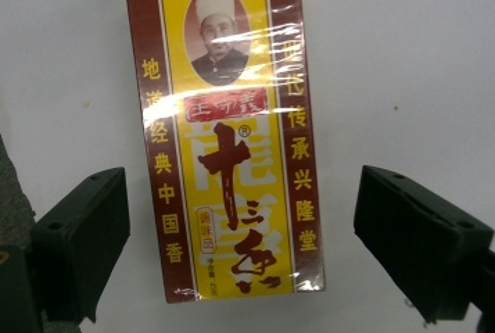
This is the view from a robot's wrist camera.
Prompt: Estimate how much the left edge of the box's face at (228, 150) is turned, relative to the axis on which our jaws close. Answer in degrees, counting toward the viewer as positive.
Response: -3

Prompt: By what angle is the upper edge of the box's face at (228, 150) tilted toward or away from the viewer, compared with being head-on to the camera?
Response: 2° toward

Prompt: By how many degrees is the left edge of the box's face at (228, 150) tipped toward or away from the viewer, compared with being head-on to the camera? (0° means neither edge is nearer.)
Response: 0°

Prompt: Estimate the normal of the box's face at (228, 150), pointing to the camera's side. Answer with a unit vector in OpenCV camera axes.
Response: x=0.07, y=0.09, z=-0.99

